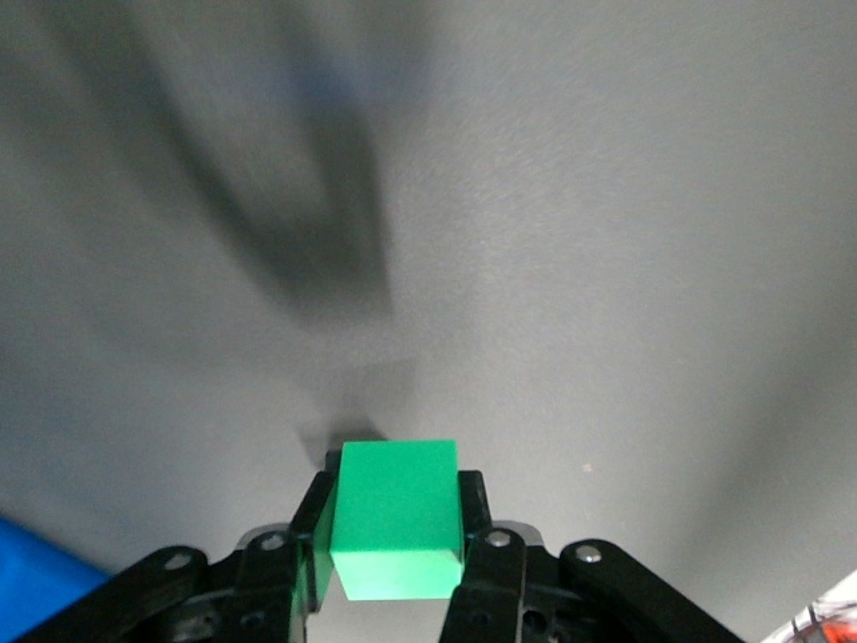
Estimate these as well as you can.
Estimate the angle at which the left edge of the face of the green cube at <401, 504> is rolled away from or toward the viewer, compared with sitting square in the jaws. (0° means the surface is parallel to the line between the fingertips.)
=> Away by 1 degree
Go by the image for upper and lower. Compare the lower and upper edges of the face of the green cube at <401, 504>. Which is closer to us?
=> Lower
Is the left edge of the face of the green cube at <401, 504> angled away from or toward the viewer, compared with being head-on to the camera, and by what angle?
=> Away by 5 degrees
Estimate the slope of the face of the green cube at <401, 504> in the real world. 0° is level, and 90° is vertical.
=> 88 degrees
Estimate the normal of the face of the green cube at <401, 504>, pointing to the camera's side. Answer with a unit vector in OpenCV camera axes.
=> (-0.04, -0.69, -0.72)
